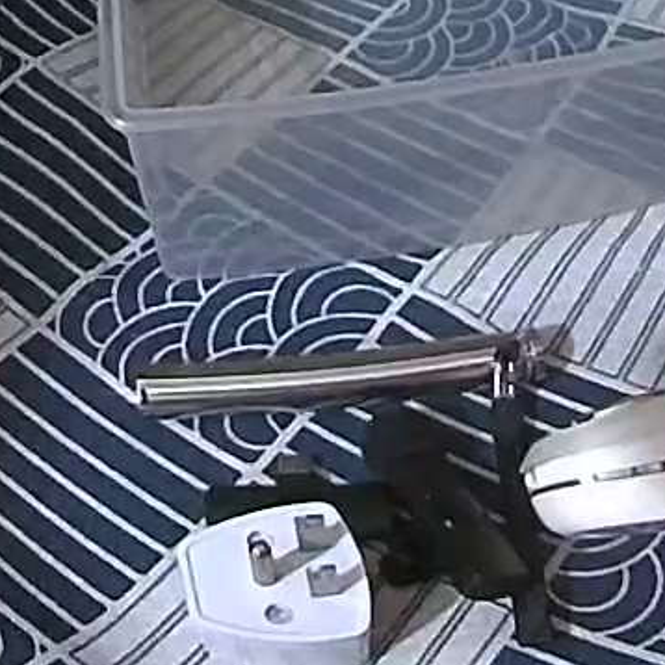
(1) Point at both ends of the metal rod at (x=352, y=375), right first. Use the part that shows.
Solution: (x=570, y=341) and (x=131, y=390)
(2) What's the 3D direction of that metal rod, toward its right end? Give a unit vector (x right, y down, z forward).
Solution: [0.99, -0.13, 0.06]
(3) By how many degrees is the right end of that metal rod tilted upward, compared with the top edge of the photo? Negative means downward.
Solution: 6
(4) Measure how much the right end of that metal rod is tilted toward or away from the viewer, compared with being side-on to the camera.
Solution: 4° away.
